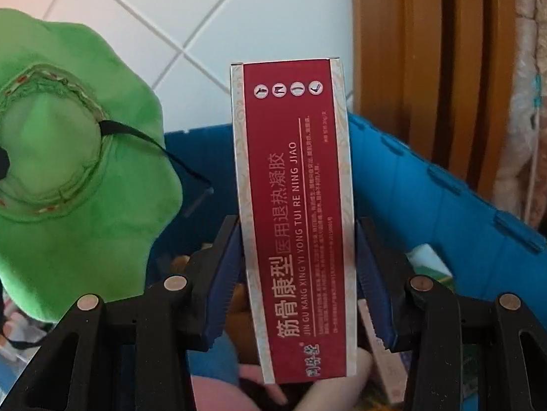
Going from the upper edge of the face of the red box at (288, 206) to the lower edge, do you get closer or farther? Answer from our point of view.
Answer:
farther
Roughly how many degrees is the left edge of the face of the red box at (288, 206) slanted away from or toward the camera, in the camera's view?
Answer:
0 deg
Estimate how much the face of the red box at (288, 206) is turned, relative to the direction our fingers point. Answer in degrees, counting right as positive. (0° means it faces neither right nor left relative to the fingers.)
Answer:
2
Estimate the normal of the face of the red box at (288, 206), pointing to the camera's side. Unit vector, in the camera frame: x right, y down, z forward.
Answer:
[-0.05, 0.19, -0.98]
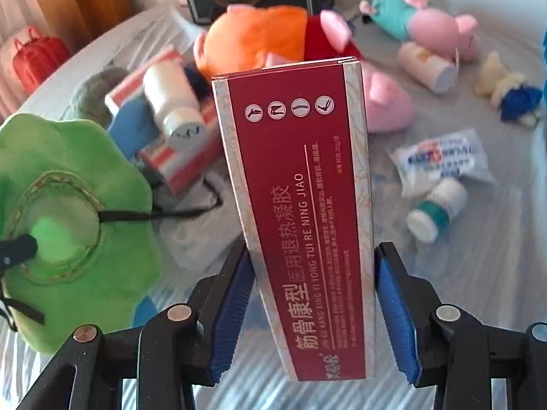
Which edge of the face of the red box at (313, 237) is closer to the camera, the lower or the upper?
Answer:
upper
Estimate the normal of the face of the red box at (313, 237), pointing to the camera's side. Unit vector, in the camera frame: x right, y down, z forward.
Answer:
[-0.11, 0.37, -0.92]
